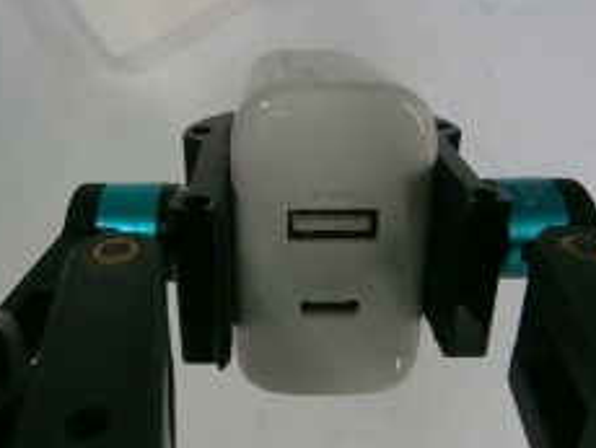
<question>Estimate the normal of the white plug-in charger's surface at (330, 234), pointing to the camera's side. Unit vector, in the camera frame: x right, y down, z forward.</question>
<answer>[0.07, 0.32, -0.95]</answer>
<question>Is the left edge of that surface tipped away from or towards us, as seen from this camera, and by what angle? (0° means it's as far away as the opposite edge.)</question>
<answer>7 degrees towards</answer>
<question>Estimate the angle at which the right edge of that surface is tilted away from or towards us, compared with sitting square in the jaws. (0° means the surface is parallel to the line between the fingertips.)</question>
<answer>0 degrees</answer>
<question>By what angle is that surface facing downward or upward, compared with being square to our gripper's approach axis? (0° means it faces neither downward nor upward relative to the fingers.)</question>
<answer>5 degrees up</answer>
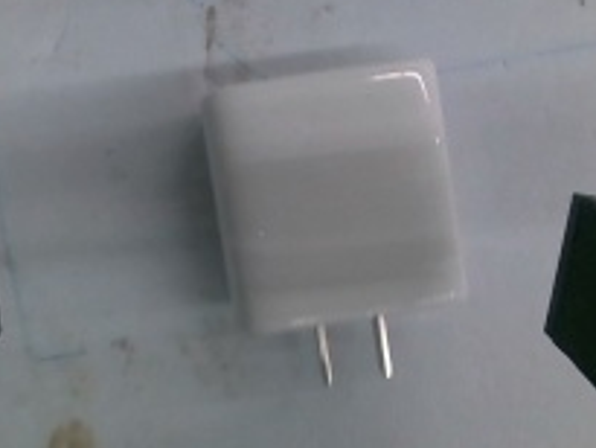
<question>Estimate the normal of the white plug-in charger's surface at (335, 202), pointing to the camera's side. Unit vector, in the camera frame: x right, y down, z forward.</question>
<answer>[0.17, 0.07, -0.98]</answer>
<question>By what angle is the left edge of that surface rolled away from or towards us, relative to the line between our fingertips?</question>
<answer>2 degrees towards</answer>
